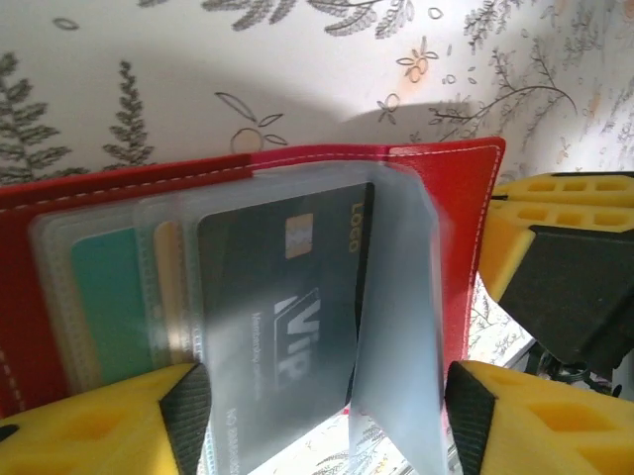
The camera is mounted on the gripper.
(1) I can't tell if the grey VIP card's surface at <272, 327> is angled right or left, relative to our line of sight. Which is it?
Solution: Right
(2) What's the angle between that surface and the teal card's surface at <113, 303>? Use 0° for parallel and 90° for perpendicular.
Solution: 5 deg
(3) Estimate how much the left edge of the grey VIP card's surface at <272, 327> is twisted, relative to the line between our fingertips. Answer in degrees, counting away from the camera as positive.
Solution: -39
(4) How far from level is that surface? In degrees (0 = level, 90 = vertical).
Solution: 0 deg
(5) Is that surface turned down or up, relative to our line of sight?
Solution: Down
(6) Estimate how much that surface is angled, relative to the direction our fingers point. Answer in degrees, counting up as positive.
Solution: -1
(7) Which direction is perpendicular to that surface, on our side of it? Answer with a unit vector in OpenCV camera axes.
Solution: (0.62, 0.34, -0.70)
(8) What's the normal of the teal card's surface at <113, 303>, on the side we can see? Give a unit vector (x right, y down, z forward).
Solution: (0.58, 0.30, -0.76)
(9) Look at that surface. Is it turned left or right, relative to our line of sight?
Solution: Right
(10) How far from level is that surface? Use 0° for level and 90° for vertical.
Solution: 5 deg
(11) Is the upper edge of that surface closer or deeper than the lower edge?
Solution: Closer
